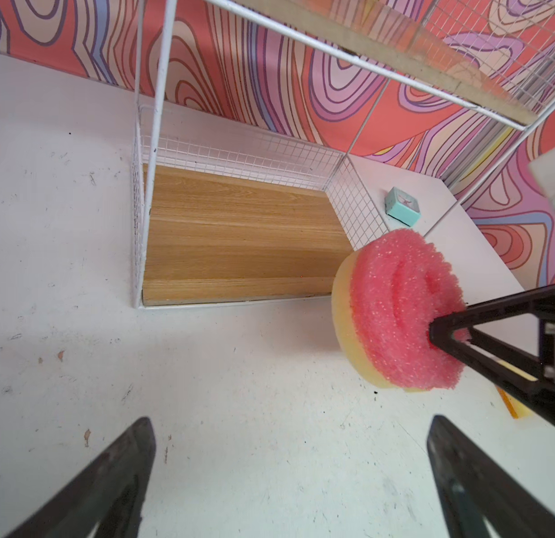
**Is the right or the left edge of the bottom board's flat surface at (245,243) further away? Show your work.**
Normal (right, down, forward): x=0.37, y=-0.59, z=-0.72
Result: the right edge

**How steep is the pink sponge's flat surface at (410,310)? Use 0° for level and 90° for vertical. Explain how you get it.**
Normal (right, down, forward): x=0.42, y=-0.27, z=-0.87
Up: x=0.37, y=-0.59, z=-0.72
Result: 20 degrees

